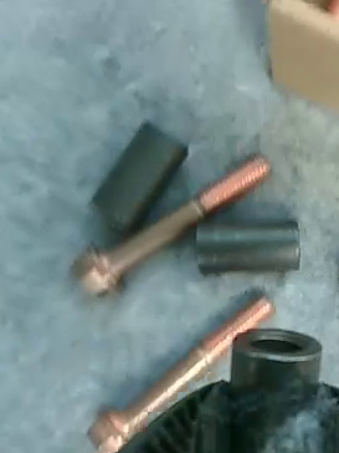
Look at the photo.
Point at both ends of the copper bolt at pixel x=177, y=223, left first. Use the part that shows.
x=81, y=284 and x=268, y=163

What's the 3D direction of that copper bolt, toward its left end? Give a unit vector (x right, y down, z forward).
x=-0.83, y=0.55, z=-0.03

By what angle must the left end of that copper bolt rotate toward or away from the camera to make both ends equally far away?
Turn it 2° away from the camera

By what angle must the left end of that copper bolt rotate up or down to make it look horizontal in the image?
Turn it 33° up

